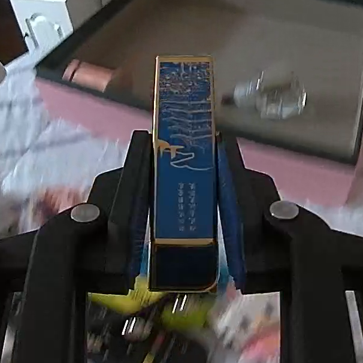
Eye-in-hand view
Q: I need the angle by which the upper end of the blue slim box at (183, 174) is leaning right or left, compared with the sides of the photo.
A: 1° left
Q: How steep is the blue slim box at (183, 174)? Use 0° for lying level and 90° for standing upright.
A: 18°
